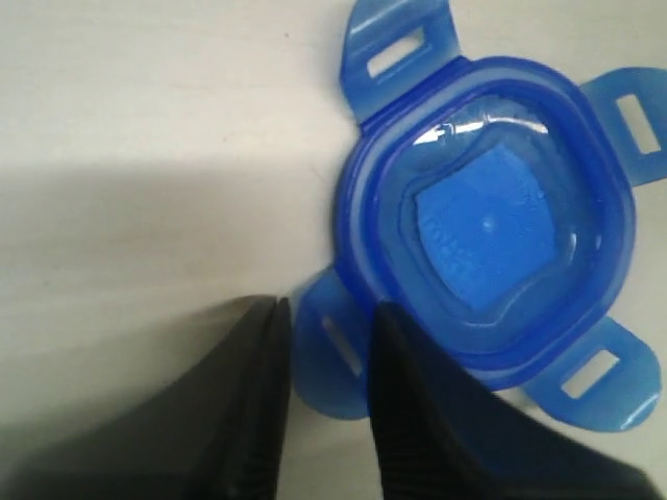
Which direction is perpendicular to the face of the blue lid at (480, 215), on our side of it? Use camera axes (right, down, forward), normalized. x=0.28, y=0.11, z=-0.95
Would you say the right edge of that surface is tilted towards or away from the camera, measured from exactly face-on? Away.
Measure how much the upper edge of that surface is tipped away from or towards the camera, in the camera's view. Towards by 3°.
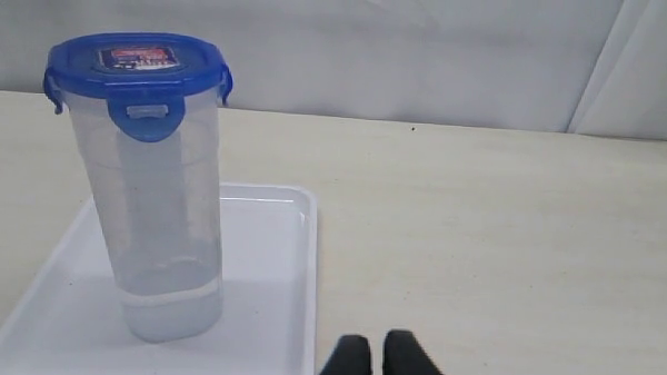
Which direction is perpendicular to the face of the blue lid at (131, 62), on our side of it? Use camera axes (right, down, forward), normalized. x=0.06, y=-0.86, z=-0.50
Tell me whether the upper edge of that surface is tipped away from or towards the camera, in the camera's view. Away.
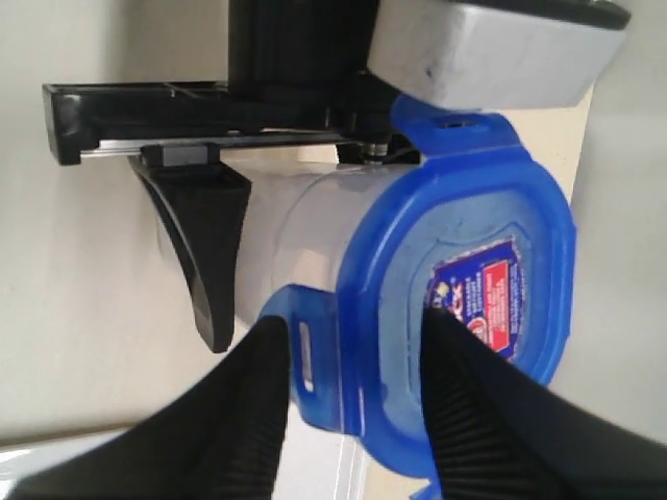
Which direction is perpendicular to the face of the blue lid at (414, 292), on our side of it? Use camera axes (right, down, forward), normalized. x=0.60, y=0.17, z=-0.78
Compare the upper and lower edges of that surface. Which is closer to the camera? Upper.
